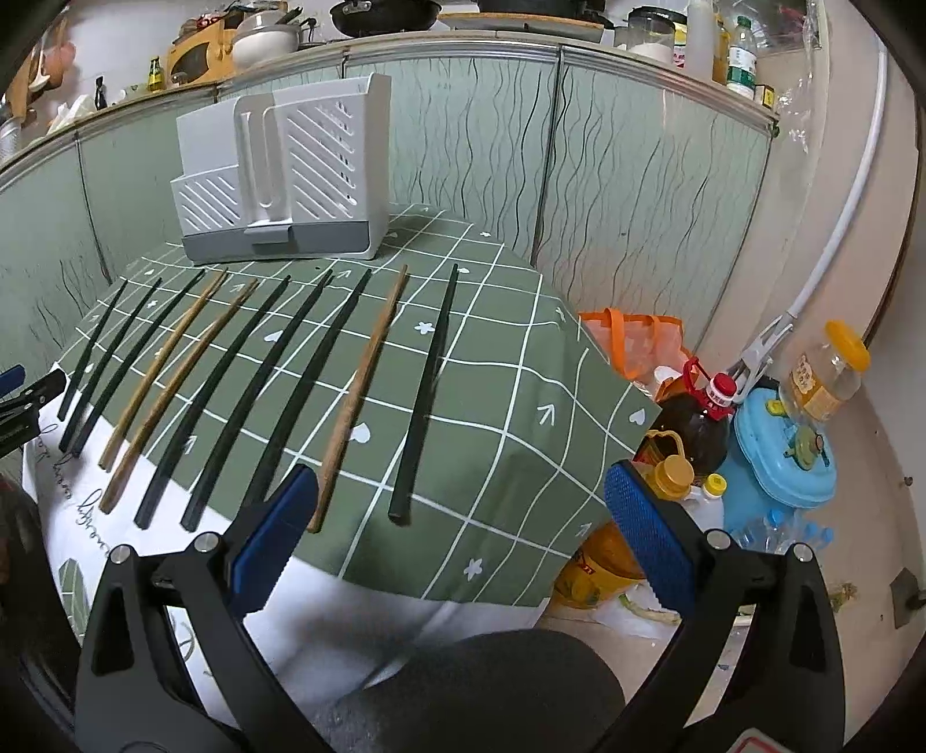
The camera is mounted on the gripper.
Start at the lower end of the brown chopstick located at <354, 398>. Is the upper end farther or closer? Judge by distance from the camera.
Farther.
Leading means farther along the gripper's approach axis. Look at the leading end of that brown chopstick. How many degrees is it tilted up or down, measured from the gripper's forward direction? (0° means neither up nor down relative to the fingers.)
28° up.
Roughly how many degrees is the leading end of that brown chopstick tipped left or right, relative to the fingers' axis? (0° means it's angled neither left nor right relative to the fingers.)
4° right.
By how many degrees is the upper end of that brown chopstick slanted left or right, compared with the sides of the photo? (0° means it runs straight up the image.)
20° right.
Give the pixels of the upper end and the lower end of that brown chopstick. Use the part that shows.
<407, 265> and <311, 533>
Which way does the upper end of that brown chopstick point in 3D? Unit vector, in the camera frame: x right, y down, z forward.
[0.06, -0.69, 0.72]
